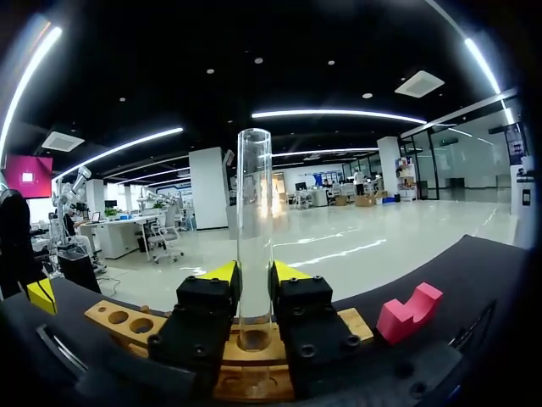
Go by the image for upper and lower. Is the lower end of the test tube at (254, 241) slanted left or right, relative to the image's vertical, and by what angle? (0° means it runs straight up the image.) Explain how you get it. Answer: Ends: lower (256, 350); upper (254, 129)
Result: 0 degrees
